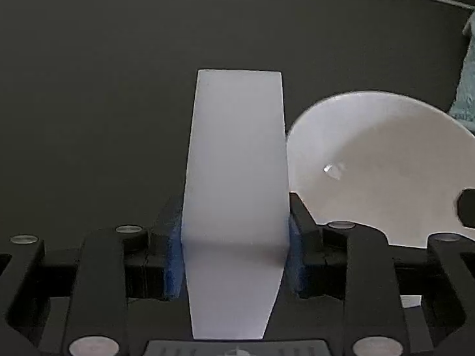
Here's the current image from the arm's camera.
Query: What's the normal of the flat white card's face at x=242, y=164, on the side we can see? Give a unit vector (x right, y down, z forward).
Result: x=0.04, y=-0.51, z=-0.86
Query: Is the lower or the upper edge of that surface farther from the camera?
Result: The upper edge
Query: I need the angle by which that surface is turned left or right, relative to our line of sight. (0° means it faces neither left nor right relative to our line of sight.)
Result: 3 degrees right
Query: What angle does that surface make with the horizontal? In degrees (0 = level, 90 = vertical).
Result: 9 degrees
